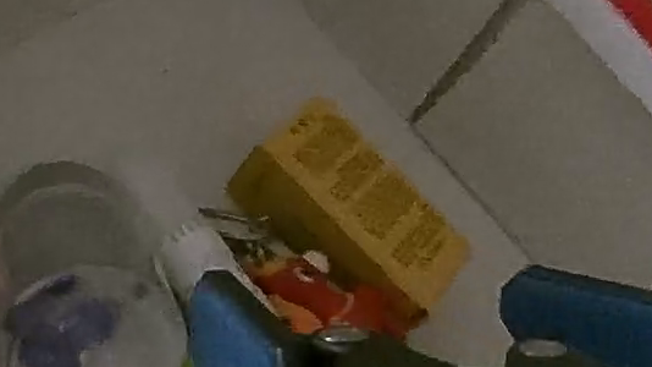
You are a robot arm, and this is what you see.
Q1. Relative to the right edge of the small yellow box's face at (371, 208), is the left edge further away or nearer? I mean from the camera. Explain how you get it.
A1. Normal (right, down, forward): x=0.40, y=-0.45, z=-0.80
Result: nearer

